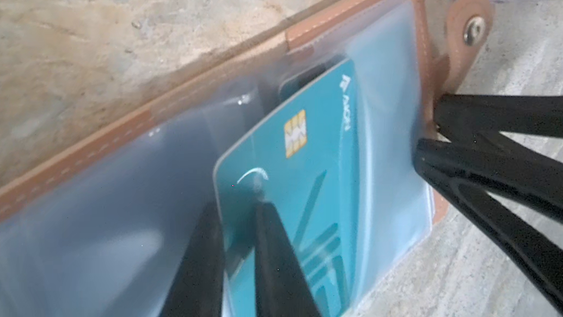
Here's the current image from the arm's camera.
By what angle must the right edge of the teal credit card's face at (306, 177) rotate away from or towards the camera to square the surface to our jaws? Turn it towards the camera by 30°
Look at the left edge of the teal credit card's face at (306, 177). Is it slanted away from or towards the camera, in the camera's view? Towards
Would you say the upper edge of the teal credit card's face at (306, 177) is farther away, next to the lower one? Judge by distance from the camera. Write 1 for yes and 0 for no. 0
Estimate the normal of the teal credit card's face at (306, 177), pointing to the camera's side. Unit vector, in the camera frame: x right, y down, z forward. x=0.59, y=0.44, z=-0.68
